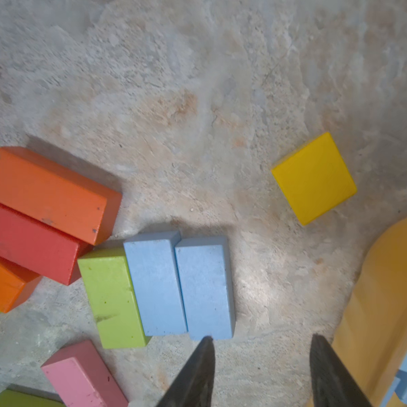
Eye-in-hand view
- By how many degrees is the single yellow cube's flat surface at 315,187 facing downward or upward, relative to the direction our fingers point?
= 12 deg upward
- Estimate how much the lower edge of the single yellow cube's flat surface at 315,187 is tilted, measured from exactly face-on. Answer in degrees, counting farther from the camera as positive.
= 8
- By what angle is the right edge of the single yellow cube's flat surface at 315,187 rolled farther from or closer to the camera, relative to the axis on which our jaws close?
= 1 deg closer to the camera
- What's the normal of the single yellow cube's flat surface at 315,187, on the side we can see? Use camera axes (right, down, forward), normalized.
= [-0.27, 0.21, -0.94]
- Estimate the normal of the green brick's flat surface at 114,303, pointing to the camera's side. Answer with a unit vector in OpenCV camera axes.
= [-0.26, 0.21, -0.94]
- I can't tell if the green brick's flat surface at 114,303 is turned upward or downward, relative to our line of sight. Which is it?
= Downward
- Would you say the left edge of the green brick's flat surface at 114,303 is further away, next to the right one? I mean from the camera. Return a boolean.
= True
